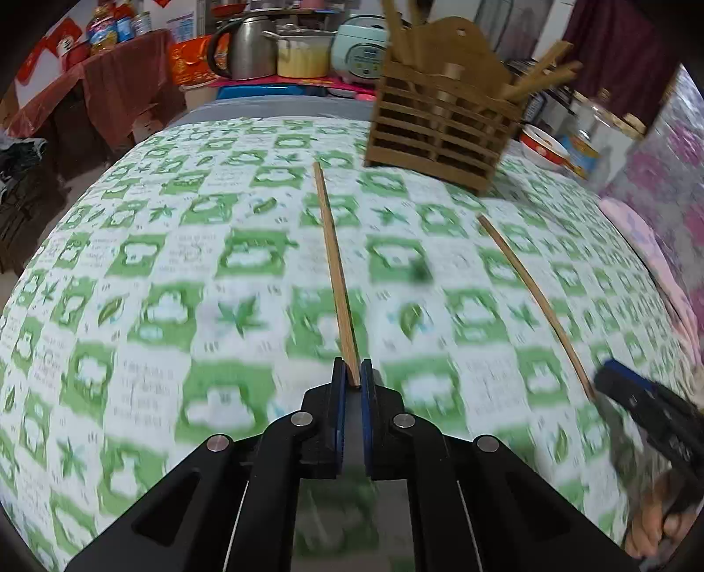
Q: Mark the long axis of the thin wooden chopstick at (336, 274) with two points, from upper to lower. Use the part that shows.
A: (317, 161) and (356, 386)
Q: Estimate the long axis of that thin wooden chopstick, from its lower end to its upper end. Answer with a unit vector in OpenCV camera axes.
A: x=-0.17, y=-0.79, z=0.59
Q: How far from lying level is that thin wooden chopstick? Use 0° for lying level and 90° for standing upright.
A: 0 degrees
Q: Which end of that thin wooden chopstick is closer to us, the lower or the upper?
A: The lower end
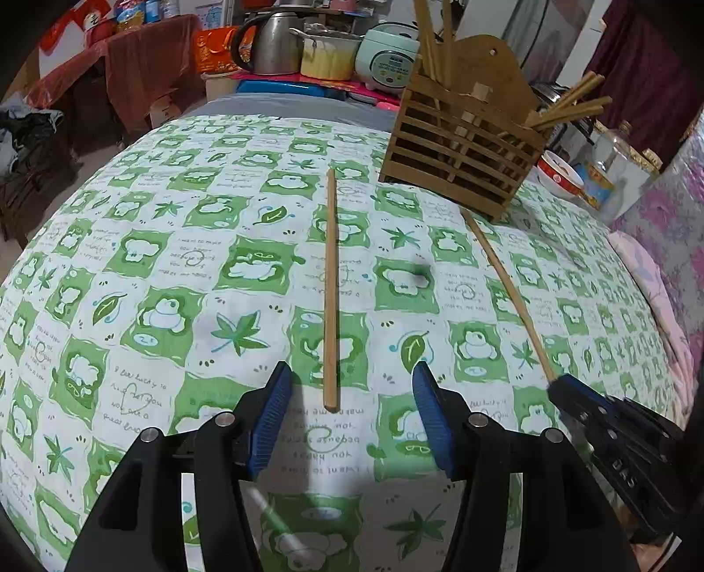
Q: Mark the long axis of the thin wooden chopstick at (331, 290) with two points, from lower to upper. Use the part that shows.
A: (331, 412) and (333, 168)
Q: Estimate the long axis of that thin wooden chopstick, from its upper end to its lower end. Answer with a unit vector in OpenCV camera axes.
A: x=0.04, y=0.79, z=-0.61
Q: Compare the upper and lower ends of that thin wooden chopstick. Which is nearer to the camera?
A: The lower end
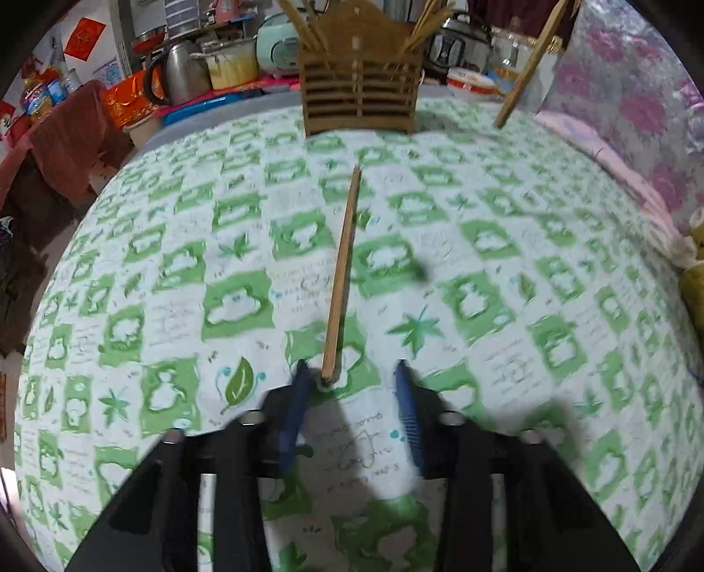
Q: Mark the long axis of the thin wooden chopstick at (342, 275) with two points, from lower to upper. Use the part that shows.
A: (328, 386) and (358, 164)
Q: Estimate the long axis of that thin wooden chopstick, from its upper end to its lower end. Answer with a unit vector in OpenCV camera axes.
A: x=-0.08, y=0.79, z=-0.61
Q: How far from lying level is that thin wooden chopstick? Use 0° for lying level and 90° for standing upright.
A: 1 degree
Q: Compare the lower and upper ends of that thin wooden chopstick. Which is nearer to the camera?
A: The lower end
